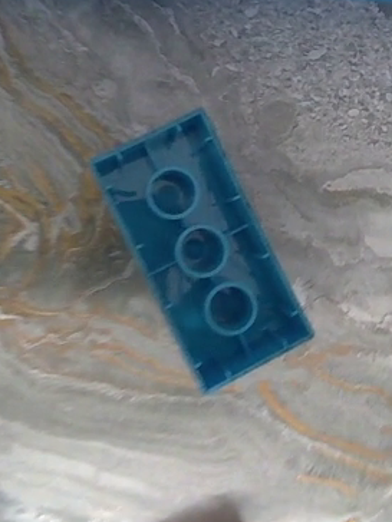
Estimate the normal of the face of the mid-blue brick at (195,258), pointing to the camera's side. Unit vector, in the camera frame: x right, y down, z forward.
[0.10, 0.04, -0.99]

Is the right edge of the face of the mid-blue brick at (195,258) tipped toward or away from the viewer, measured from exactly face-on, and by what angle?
away from the viewer by 6 deg

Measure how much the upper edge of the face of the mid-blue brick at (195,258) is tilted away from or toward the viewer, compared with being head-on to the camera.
toward the viewer by 2 deg

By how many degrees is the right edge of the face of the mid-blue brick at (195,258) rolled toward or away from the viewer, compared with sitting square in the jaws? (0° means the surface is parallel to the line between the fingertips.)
away from the viewer by 6 deg

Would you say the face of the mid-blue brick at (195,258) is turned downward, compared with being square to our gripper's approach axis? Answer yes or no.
no

